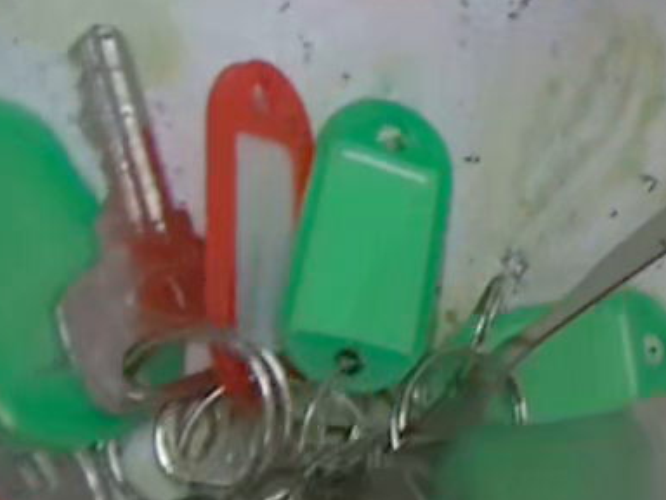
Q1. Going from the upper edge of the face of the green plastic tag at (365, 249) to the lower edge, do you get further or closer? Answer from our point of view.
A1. Closer.

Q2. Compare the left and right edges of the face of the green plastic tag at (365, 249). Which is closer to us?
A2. The left edge.

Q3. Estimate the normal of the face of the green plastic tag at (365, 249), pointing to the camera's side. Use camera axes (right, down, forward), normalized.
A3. x=0.33, y=-0.32, z=-0.89

